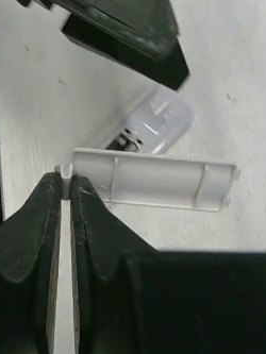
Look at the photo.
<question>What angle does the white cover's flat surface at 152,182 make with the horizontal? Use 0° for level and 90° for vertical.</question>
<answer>52°</answer>
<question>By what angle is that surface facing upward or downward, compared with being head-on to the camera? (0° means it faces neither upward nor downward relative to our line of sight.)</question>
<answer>Down by 40°</answer>
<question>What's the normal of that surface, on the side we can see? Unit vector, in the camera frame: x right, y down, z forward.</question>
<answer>x=0.02, y=0.64, z=-0.77</answer>
